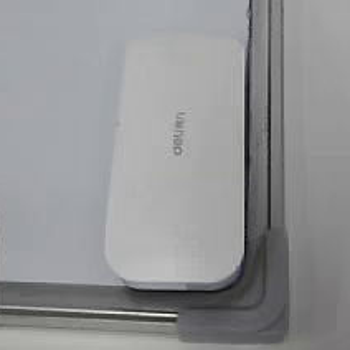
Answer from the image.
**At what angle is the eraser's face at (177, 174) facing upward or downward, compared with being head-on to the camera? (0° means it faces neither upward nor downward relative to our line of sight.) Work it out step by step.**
Normal (right, down, forward): [-0.09, -0.50, -0.86]
Result: 30° upward.

